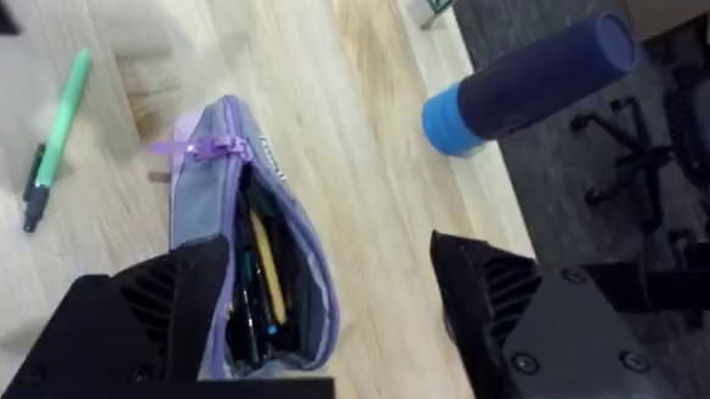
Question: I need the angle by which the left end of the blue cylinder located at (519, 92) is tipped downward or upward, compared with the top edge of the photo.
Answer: Downward by 26 degrees

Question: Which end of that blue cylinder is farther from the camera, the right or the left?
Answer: The left end

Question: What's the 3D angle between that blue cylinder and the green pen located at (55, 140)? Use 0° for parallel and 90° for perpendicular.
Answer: 88 degrees

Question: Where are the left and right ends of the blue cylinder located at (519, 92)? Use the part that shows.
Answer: (427, 136) and (633, 37)

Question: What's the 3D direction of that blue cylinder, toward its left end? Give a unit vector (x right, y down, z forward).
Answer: x=-0.58, y=0.23, z=0.78

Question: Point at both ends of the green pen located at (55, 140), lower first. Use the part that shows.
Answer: (23, 231) and (87, 51)

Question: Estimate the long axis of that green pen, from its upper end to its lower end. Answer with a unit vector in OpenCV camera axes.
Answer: x=-0.12, y=0.94, z=-0.33

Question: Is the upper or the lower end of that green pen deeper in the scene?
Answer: The upper end

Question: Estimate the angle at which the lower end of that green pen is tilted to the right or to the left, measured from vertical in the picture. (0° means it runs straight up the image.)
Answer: To the left by 20 degrees

